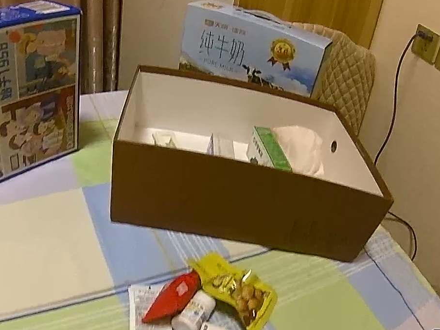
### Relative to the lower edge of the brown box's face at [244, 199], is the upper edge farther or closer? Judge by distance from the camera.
closer

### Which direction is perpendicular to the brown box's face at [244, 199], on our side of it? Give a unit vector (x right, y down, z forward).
x=0.04, y=0.58, z=-0.81

